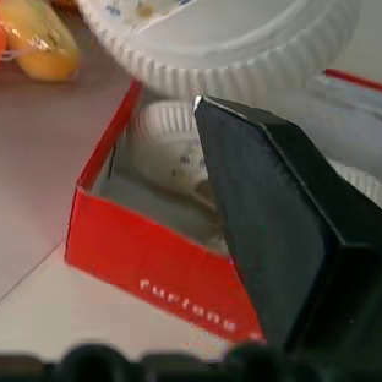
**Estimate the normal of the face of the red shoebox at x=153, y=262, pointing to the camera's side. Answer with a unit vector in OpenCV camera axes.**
x=-0.25, y=0.72, z=-0.64

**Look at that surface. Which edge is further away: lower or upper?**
Lower.

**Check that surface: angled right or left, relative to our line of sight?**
Left.

